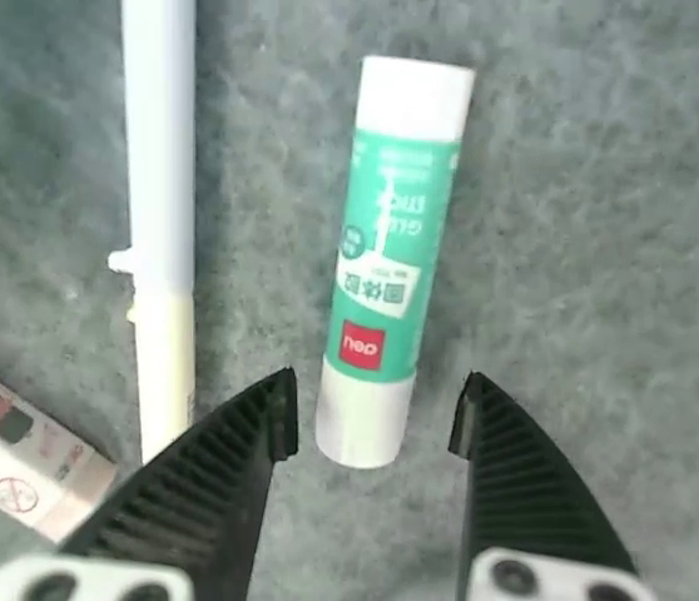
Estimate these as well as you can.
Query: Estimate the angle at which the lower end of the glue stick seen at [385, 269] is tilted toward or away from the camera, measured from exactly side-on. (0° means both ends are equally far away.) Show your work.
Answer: Ends: lower [352, 467]; upper [420, 61]
Axis, upper to lower (right, down, forward): x=-0.14, y=0.93, z=0.34
Result: 18° away
